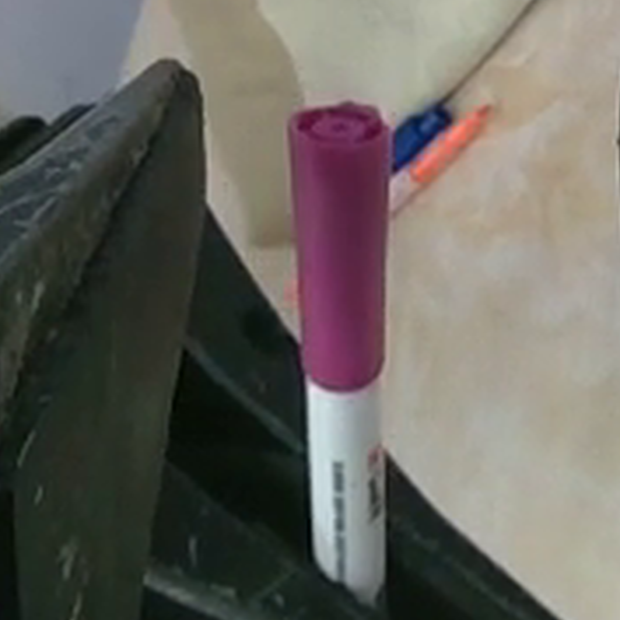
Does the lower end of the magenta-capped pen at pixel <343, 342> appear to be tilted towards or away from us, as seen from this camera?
away
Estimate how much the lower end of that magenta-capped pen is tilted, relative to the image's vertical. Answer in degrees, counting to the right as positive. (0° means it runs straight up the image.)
2
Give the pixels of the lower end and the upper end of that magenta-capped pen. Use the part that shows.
<350, 602> and <337, 106>
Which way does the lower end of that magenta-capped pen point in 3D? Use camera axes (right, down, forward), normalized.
x=0.04, y=0.69, z=0.72
